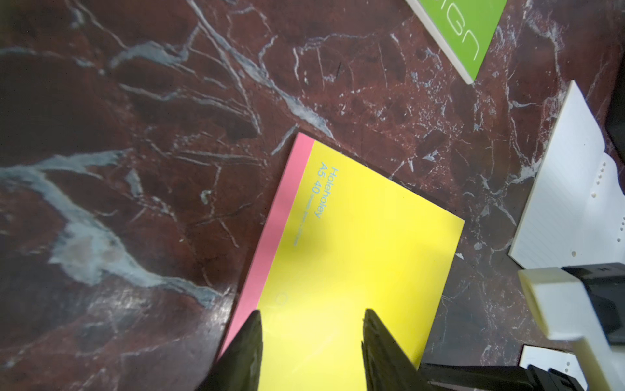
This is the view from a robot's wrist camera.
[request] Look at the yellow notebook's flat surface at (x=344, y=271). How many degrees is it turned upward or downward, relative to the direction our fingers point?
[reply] Upward by 21 degrees
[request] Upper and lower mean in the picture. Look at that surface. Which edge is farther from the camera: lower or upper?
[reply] The lower edge
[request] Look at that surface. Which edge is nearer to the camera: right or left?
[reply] The left edge
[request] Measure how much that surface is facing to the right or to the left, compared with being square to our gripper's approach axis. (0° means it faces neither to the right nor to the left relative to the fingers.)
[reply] To the right by 27 degrees
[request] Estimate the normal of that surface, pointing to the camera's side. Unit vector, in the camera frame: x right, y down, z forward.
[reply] [0.43, 0.10, -0.90]
